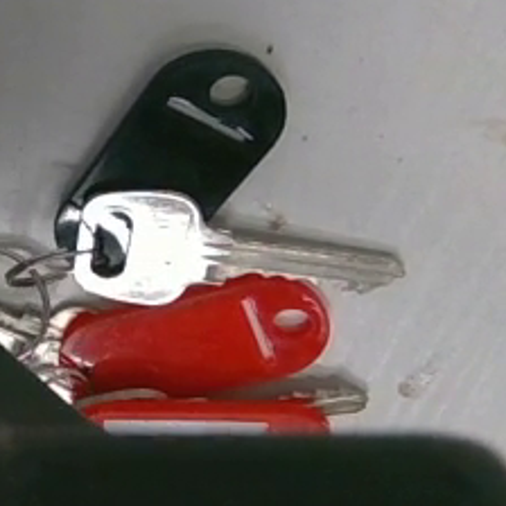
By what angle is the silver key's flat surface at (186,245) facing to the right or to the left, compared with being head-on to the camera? Right by 4 degrees
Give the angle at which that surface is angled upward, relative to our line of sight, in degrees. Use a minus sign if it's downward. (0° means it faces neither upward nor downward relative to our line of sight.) -35
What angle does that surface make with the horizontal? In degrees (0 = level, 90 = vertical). 5 degrees
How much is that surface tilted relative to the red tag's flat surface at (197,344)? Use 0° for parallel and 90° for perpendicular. 5 degrees
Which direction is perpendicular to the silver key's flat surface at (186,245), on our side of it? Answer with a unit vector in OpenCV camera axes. (0.12, 0.58, -0.81)
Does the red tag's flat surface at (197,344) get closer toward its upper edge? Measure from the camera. Yes
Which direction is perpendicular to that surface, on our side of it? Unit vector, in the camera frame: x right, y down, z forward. (0.05, 0.54, -0.84)
